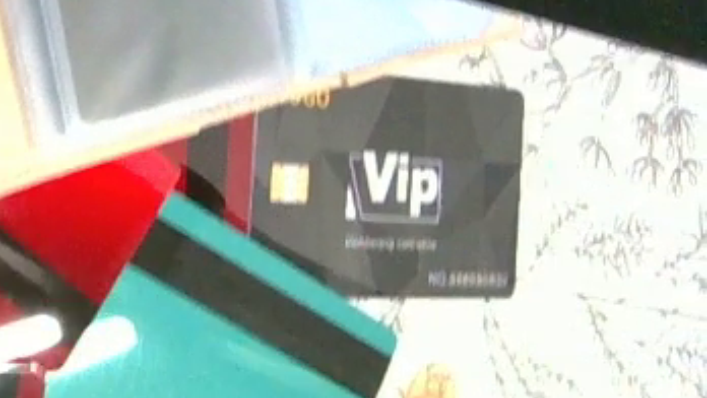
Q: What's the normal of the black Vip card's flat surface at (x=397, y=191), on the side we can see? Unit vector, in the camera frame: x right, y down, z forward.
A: (0.74, 0.12, -0.67)
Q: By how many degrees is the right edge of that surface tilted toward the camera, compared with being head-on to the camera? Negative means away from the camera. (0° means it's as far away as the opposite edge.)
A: -50
